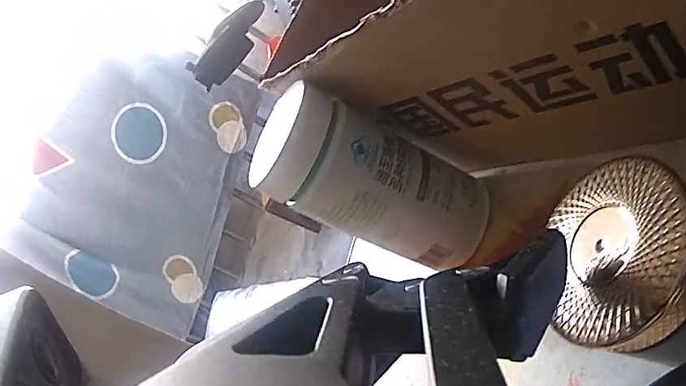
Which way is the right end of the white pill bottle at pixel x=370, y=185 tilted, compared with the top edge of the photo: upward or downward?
Down.

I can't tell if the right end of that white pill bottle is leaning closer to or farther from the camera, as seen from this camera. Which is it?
Farther.

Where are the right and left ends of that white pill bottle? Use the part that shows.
x=481, y=238 and x=263, y=127

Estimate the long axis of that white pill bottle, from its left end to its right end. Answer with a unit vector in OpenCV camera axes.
[0.86, 0.40, 0.32]

